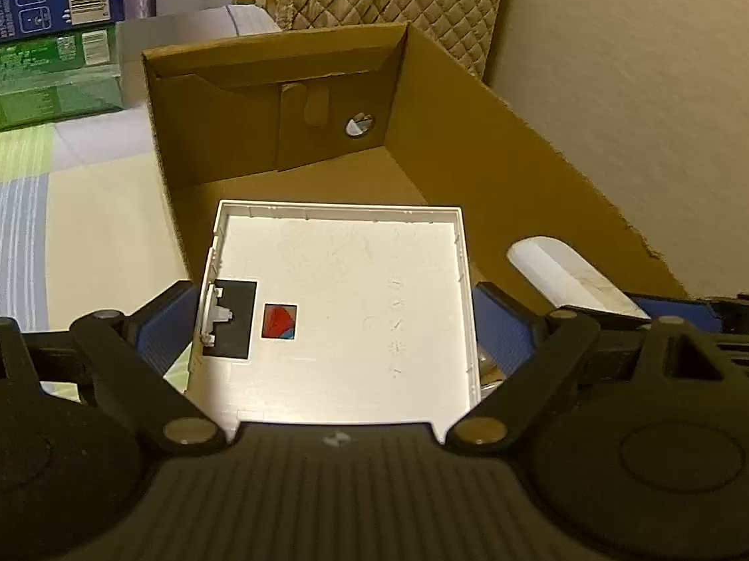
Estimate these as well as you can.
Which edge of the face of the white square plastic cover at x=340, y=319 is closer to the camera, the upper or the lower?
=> Lower
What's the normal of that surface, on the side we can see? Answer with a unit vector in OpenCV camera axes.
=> [0.01, -0.40, -0.92]
